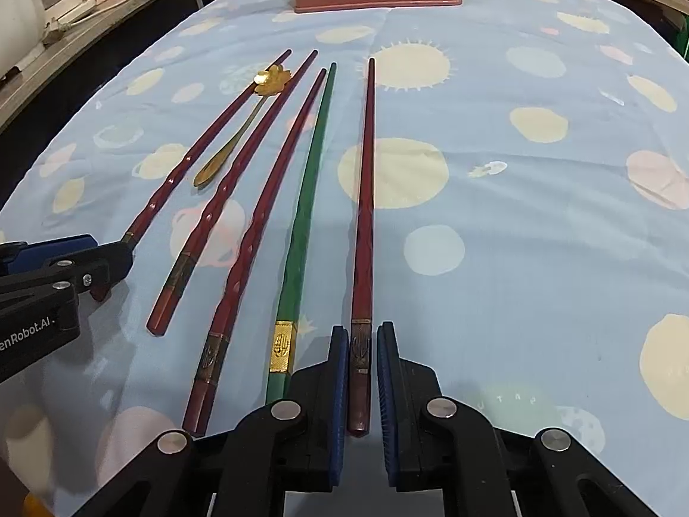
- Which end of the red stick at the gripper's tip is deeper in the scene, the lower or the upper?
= the upper end
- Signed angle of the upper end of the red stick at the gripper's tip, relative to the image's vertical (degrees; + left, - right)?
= -2
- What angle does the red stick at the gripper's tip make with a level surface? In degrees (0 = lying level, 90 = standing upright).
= 2°
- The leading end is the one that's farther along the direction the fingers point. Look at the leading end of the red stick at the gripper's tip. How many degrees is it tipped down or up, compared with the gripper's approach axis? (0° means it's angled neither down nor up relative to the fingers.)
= 39° up
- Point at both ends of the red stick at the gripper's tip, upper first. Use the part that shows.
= (371,58) and (357,436)
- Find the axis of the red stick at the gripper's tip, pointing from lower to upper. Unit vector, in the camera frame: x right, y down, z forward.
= [0.06, -0.82, 0.57]
